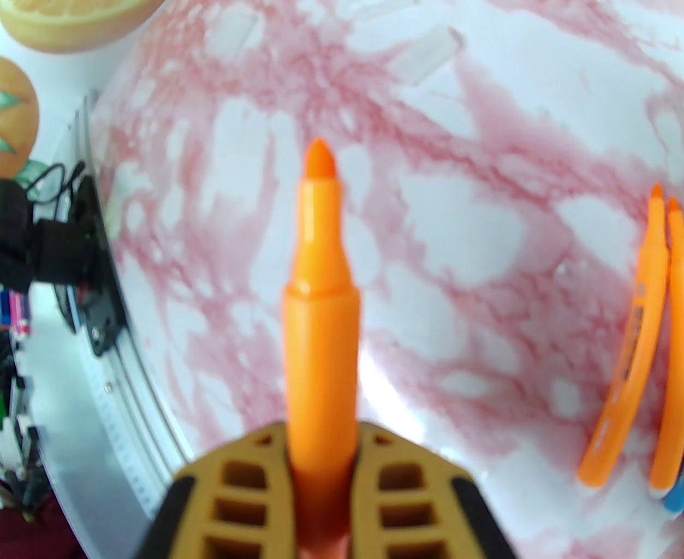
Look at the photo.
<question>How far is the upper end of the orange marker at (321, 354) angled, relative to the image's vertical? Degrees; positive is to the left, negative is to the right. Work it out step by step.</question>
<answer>Ends: upper (321, 140); lower (323, 558)
Result: 0</answer>
